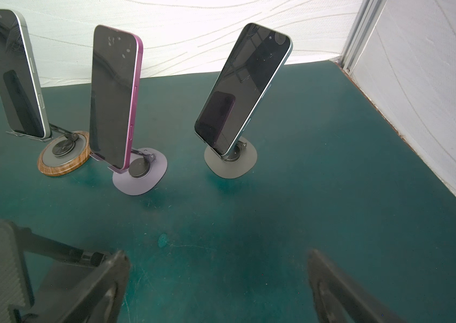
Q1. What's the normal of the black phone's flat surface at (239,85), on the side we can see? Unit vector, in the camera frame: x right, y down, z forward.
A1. (-0.52, -0.01, -0.86)

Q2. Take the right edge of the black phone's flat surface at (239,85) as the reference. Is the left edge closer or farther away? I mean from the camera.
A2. farther away

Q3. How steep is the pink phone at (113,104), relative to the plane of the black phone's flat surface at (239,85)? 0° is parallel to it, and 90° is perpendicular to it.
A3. 8°

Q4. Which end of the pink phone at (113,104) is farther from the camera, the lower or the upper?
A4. lower

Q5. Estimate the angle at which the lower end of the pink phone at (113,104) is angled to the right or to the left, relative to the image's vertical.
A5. 6° left

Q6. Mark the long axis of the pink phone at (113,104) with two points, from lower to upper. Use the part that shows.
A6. (106,172) and (121,29)

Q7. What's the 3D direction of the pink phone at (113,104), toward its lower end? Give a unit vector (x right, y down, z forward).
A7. (-0.33, 0.87, 0.36)

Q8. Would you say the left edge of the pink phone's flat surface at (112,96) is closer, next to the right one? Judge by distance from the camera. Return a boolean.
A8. false

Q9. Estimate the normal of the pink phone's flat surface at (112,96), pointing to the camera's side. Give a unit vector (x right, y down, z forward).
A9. (-0.36, 0.23, -0.90)

